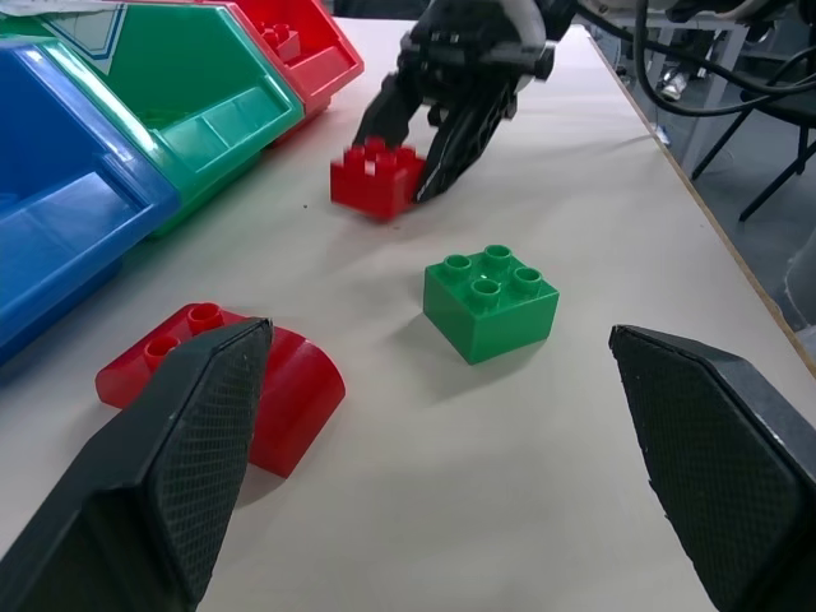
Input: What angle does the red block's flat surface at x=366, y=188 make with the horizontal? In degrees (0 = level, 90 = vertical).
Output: 83 degrees.
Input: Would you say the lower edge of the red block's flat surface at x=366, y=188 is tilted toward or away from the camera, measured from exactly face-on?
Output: Away.
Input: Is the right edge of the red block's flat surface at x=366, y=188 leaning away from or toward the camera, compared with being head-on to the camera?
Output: Toward.
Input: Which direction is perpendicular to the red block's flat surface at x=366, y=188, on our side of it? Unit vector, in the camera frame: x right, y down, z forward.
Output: [-0.50, 0.40, -0.77]
